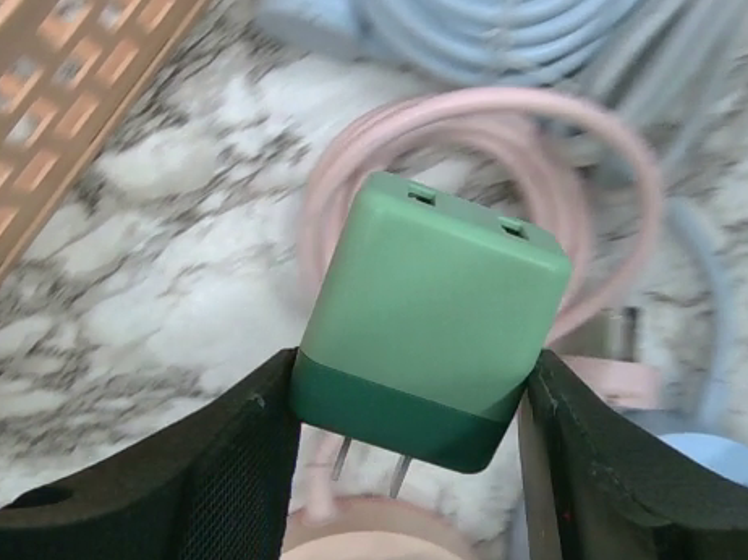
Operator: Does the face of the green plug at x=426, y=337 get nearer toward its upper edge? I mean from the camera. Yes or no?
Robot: Yes
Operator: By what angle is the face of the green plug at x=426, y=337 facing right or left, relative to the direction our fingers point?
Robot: Left by 2°
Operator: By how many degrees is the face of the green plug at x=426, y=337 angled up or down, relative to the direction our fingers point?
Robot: Up by 34°
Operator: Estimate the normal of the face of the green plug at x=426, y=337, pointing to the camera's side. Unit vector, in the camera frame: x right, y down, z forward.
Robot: x=-0.11, y=0.28, z=-0.95
